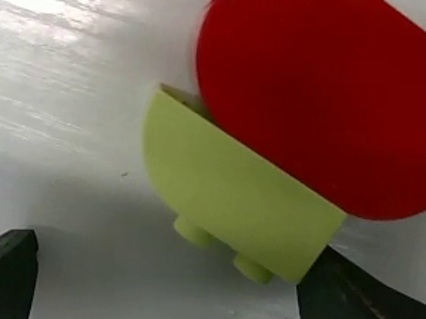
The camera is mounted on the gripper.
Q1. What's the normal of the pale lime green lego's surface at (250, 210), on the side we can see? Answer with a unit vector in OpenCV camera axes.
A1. (-0.14, 0.16, -0.98)

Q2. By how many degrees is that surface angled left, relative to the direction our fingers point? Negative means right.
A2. 13

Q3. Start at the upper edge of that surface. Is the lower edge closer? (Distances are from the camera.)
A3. No.

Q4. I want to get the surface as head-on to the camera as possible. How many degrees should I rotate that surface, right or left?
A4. Turn it 5 degrees right.

